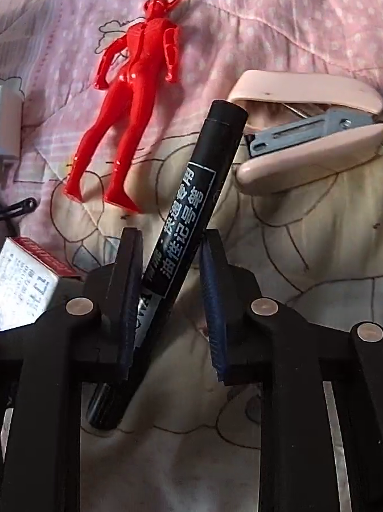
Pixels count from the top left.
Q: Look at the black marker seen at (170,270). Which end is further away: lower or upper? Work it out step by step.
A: Ends: lower (106,432); upper (227,102)
Axis, upper to lower (right, down, forward): x=-0.33, y=0.92, z=0.21
Result: the lower end
